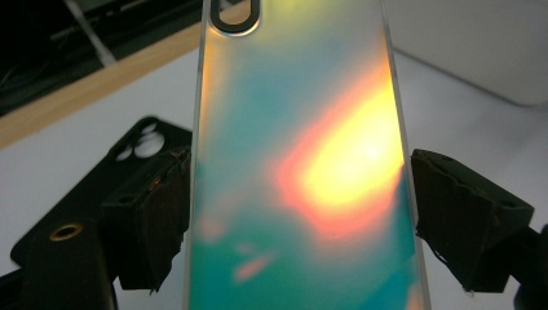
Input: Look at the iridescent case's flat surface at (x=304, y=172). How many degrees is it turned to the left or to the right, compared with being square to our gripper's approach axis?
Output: to the left by 1°
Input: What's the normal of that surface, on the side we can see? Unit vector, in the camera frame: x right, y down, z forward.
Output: (-0.02, -0.17, -0.98)
